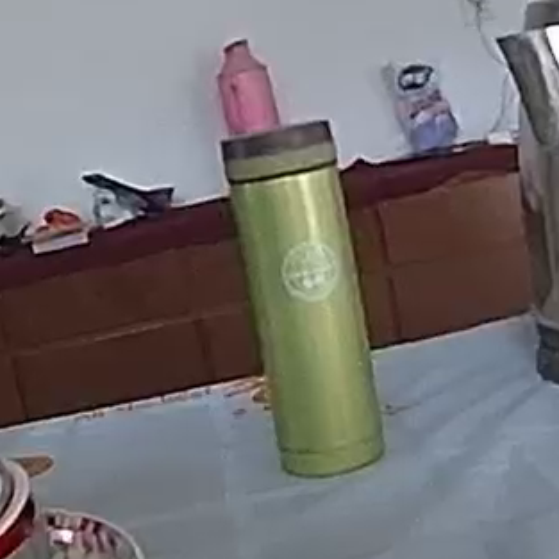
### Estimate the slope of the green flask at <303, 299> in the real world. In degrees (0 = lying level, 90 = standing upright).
88°

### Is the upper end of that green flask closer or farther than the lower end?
closer

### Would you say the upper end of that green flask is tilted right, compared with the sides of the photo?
no

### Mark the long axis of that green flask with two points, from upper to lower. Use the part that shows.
<269, 122> and <334, 477>

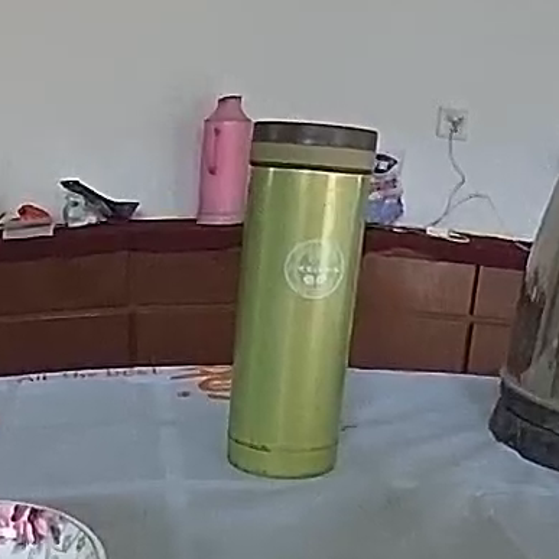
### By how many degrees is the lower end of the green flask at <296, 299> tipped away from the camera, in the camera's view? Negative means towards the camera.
8

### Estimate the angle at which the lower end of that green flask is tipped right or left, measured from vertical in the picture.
4° left

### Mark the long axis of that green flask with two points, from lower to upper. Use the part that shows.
<284, 477> and <310, 123>

